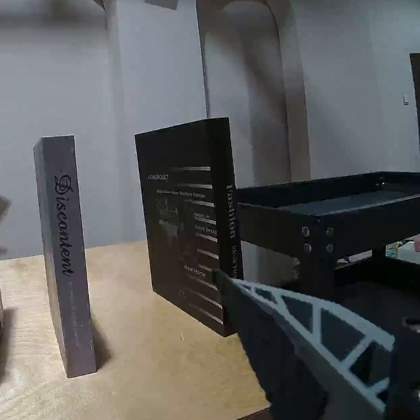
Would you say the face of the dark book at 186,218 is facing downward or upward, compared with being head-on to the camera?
down
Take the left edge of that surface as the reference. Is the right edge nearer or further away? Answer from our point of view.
nearer
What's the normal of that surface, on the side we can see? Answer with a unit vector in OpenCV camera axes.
[-0.77, 0.18, -0.61]
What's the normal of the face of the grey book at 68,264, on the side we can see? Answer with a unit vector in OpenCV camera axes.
[0.49, 0.13, -0.86]
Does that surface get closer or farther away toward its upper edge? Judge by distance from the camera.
closer
